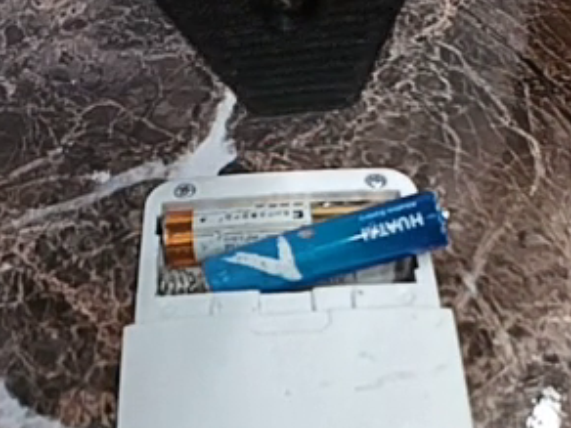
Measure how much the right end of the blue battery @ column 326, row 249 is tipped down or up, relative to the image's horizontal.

up by 16 degrees

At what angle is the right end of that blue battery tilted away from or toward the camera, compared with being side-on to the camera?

toward by 2 degrees

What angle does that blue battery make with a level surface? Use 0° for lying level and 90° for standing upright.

11 degrees

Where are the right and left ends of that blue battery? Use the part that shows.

column 445, row 217 and column 207, row 284

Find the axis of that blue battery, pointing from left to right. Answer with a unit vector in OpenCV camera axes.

x=0.96, y=-0.29, z=-0.07

